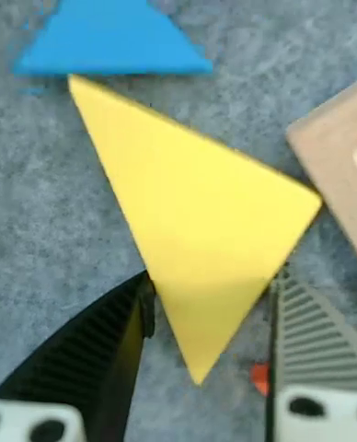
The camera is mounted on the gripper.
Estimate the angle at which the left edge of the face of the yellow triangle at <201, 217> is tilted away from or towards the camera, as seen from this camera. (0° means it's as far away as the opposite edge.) away from the camera by 6°
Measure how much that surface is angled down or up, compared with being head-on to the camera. down by 23°
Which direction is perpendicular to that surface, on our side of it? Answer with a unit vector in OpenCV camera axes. x=-0.14, y=0.40, z=-0.90
